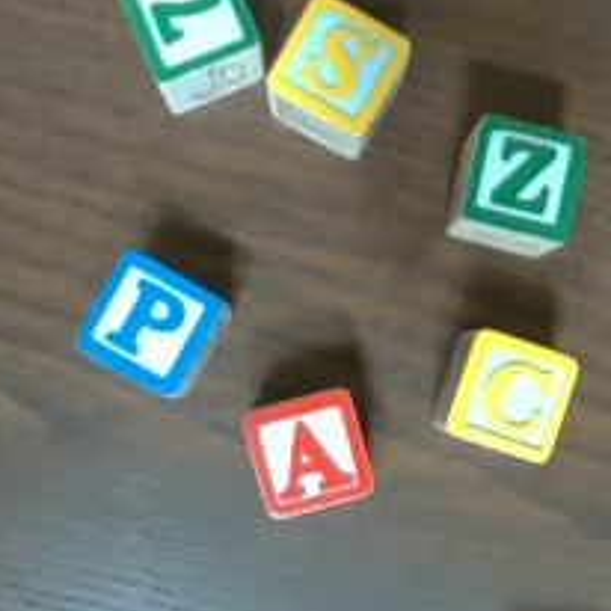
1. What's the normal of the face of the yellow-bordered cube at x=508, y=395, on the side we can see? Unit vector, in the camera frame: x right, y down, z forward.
[-0.01, -0.07, -1.00]
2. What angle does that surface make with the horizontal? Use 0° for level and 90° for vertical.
0°
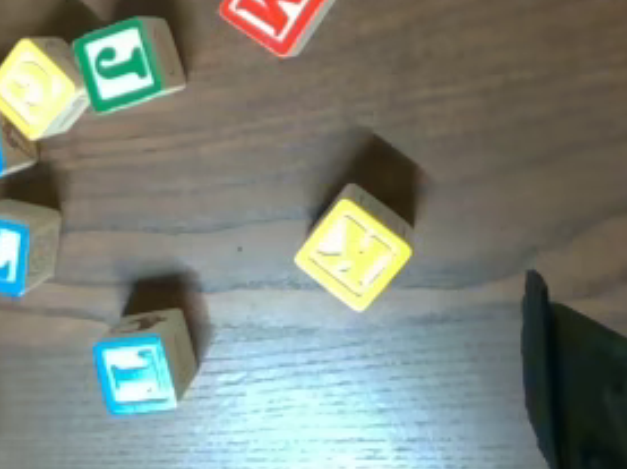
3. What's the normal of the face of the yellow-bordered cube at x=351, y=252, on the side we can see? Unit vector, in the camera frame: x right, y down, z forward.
[-0.14, 0.24, -0.96]
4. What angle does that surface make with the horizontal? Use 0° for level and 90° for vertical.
1°
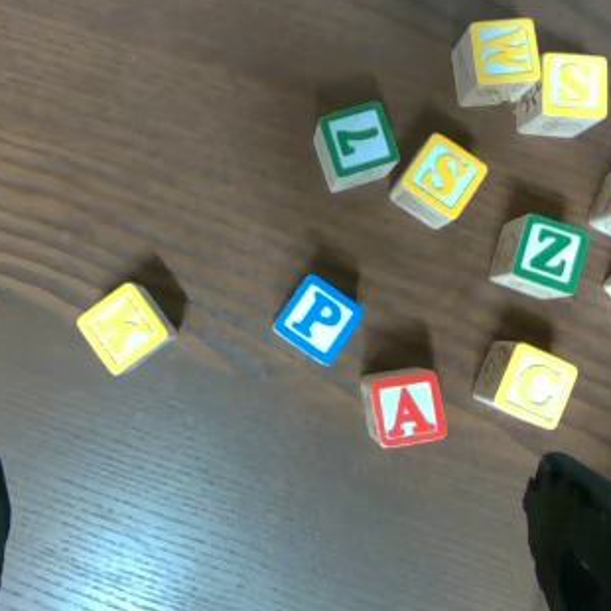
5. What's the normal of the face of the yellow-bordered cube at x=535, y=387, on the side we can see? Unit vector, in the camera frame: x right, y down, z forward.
[0.06, -0.03, -1.00]
